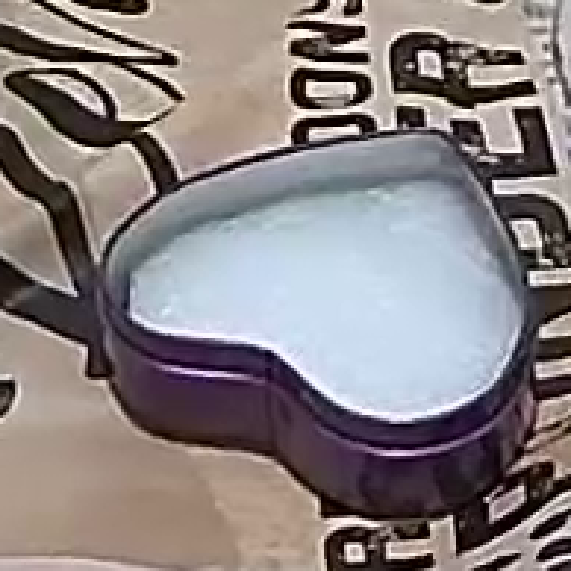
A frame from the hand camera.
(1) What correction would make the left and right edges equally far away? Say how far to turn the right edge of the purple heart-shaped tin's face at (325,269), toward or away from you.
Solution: 0°
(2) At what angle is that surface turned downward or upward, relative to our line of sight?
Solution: Up by 47°
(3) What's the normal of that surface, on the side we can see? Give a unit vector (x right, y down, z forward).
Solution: x=-0.01, y=-0.72, z=-0.69
